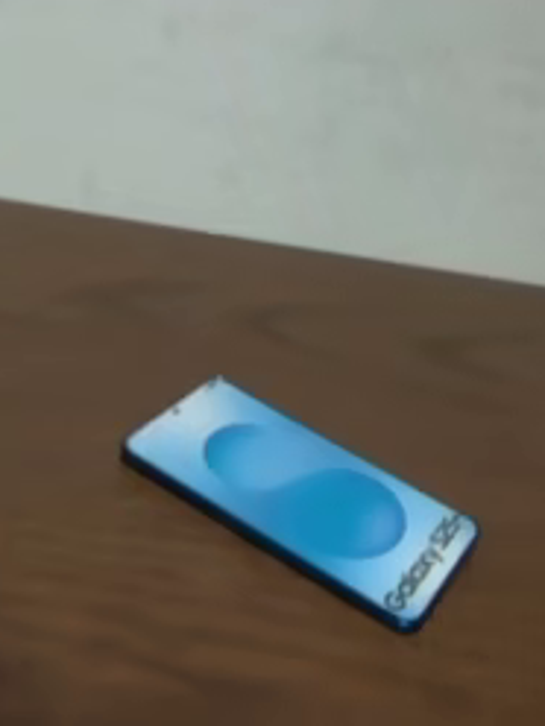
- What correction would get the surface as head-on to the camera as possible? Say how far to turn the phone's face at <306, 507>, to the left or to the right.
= turn it left by 12°
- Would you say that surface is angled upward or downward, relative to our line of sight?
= up
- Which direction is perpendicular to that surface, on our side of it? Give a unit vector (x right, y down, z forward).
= (0.14, -0.77, -0.63)
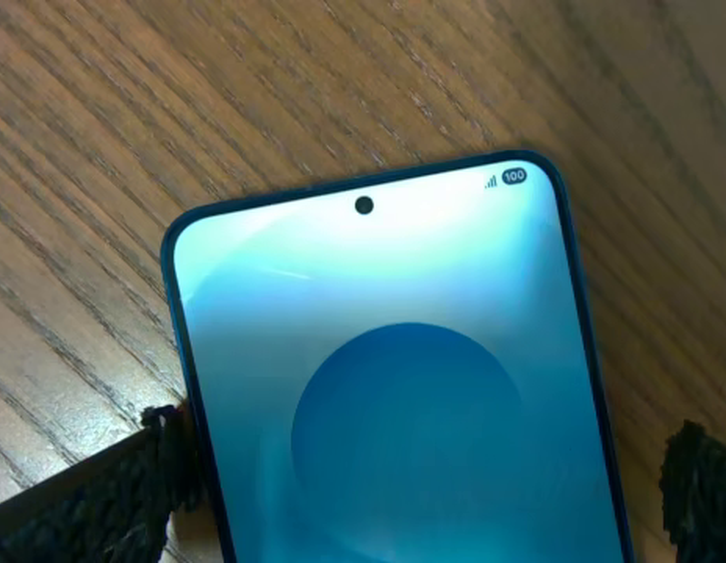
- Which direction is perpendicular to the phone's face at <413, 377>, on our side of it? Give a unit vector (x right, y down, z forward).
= (-0.04, 0.00, -1.00)
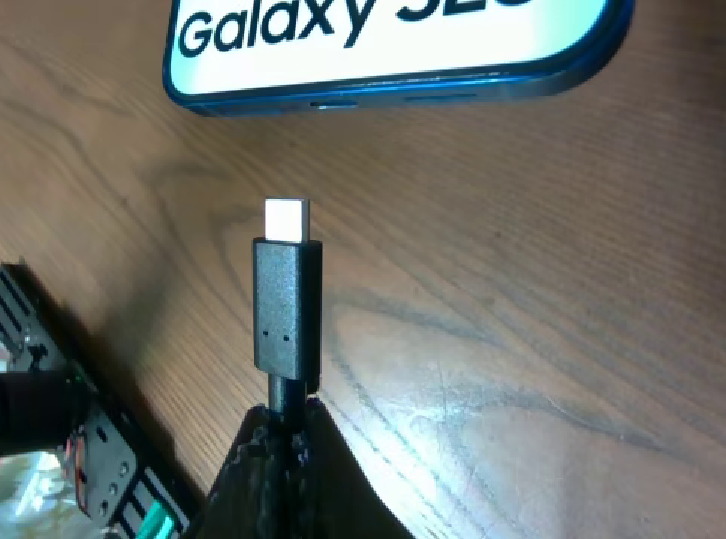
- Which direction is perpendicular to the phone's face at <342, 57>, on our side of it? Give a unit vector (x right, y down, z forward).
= (-0.40, -0.06, -0.91)
